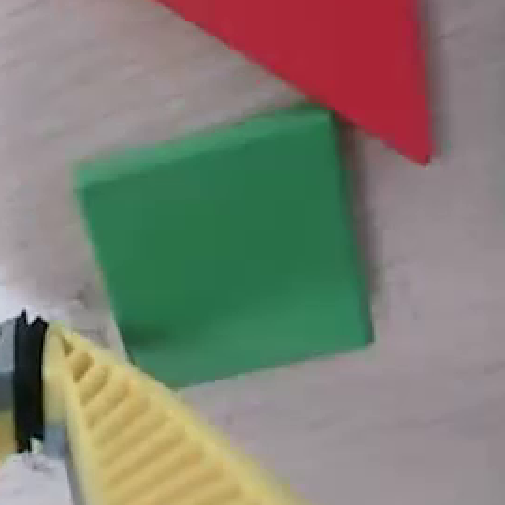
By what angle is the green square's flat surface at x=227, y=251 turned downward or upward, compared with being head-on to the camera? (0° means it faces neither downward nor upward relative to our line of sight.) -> 27 deg downward.
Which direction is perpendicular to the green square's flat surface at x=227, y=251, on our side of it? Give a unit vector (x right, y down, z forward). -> x=0.14, y=0.45, z=-0.88
